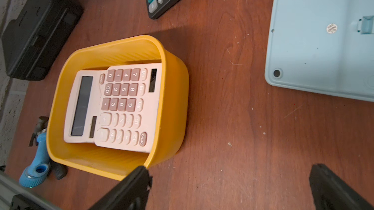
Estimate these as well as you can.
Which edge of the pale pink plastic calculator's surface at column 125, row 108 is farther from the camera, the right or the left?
left
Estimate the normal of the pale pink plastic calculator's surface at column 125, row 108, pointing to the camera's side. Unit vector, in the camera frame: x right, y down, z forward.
[-0.54, -0.08, -0.84]
